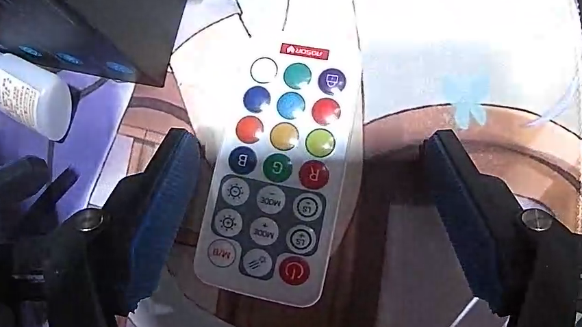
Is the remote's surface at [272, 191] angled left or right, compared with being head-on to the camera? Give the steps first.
Normal (right, down, forward): (-0.12, -0.05, -0.99)
Result: Left
